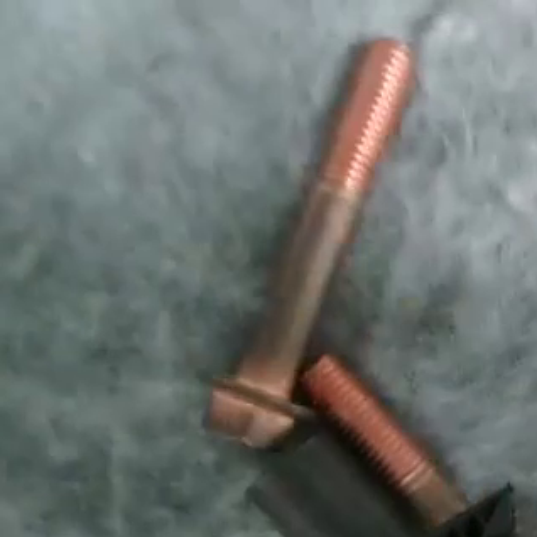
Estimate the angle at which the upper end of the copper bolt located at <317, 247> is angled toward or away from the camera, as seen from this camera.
Away by 15 deg.
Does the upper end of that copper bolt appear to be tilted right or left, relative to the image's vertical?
Right.
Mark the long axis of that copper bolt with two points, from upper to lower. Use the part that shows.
<396, 40> and <241, 443>
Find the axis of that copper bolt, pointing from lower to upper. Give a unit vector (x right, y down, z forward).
[0.37, -0.91, 0.20]
